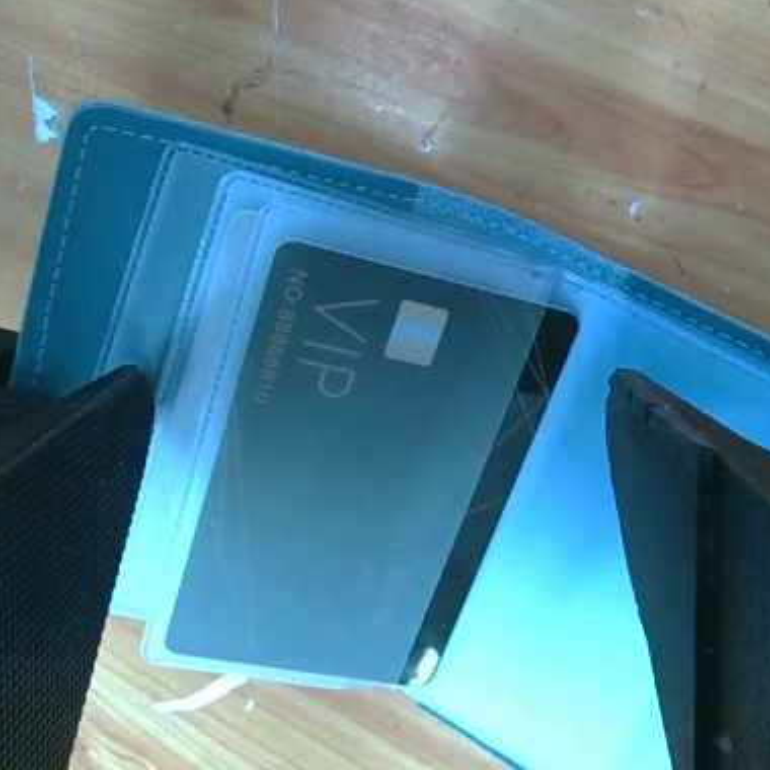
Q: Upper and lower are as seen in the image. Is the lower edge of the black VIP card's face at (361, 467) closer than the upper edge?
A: No
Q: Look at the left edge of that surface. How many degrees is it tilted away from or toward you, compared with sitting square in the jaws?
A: Toward me by 7 degrees
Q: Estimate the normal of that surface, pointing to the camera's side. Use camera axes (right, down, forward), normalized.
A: (0.08, 0.42, -0.90)
